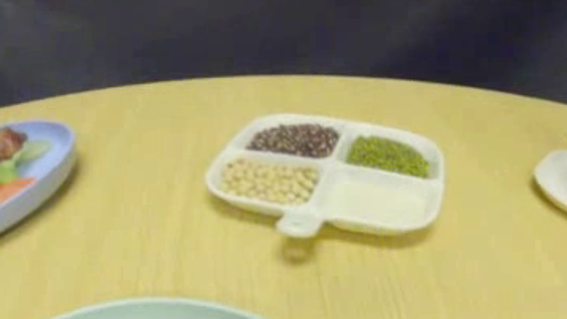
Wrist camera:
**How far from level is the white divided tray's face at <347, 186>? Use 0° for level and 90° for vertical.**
1°

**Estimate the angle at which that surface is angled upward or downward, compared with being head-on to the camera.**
57° up

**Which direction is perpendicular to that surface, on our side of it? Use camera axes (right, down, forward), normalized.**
x=0.02, y=-0.86, z=-0.50

